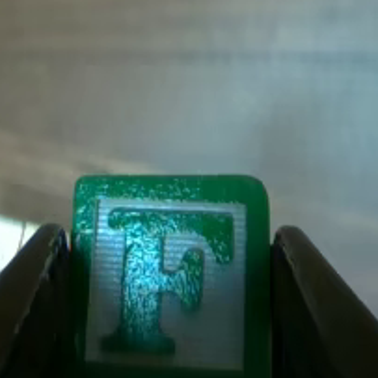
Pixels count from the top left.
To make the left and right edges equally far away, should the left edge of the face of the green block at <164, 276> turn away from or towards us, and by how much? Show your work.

Normal (right, down, forward): (-0.03, -0.06, -1.00)
Result: Turn it towards us by 4 degrees.

